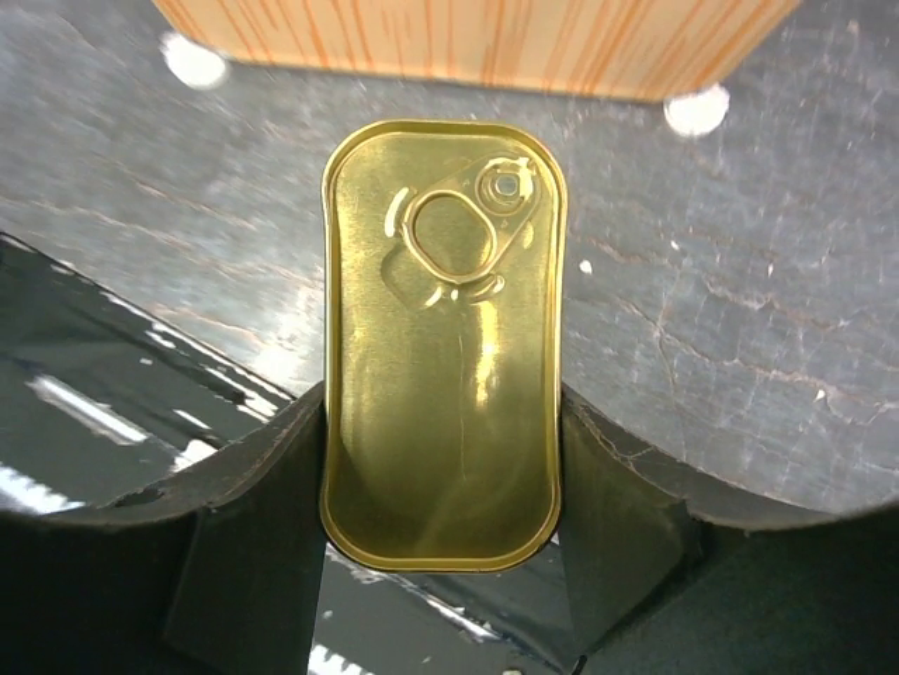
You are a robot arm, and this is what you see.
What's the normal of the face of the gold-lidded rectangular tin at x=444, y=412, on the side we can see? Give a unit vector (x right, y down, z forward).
x=0.01, y=-0.16, z=-0.99
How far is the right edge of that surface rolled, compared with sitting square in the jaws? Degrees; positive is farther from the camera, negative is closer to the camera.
0
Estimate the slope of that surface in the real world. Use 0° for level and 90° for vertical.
5 degrees
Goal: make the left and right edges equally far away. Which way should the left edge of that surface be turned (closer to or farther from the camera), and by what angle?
0 degrees
